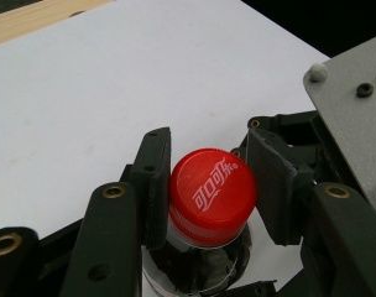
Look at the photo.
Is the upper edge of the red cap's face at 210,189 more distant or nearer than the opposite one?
more distant
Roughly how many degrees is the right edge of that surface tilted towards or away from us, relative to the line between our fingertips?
6° away
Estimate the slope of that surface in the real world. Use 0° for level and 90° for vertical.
2°
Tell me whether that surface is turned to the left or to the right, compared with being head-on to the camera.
right
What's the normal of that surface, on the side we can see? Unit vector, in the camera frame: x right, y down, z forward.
x=0.09, y=-0.49, z=-0.86
